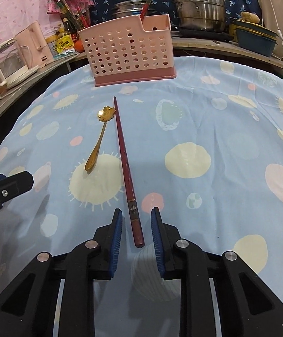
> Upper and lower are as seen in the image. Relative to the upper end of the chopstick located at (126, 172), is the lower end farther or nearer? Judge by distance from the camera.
Nearer
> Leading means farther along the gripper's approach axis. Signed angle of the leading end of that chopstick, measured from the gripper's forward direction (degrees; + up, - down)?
38
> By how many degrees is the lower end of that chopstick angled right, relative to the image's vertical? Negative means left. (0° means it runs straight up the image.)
10
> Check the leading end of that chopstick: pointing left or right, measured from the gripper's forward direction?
Left
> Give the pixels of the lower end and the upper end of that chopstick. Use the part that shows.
(140, 248) and (114, 96)
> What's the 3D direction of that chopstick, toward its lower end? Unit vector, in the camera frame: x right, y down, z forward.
x=0.19, y=0.76, z=-0.62
